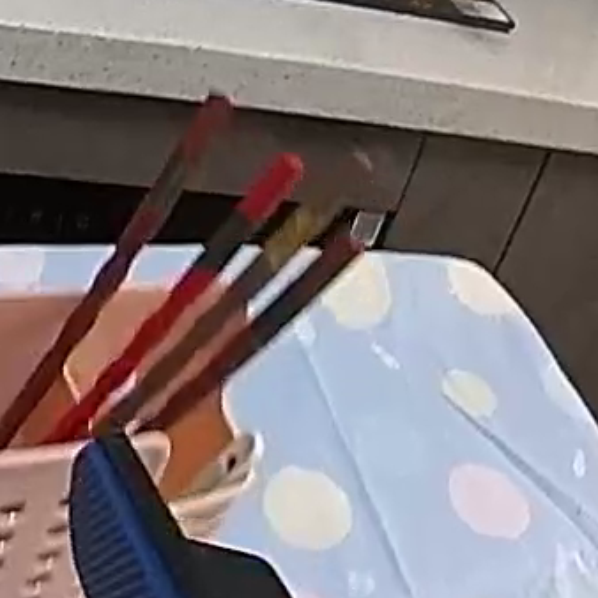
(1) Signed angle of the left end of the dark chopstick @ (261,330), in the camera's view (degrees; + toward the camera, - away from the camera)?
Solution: -20
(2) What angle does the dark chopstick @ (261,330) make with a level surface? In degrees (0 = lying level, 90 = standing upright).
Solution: 63 degrees.
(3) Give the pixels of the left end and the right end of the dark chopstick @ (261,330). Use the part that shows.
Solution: (152,430) and (367,226)
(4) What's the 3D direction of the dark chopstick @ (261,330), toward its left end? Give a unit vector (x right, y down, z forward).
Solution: [-0.70, 0.65, 0.29]
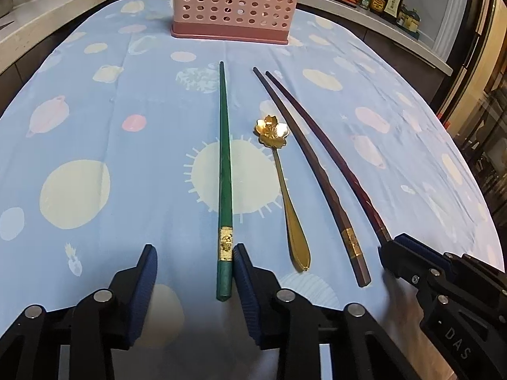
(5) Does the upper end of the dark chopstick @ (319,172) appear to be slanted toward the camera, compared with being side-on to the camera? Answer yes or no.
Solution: No.
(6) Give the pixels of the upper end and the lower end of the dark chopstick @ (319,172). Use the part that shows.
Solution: (253,67) and (365,286)
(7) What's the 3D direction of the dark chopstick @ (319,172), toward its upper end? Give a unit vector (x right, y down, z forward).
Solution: [-0.29, -0.82, 0.49]
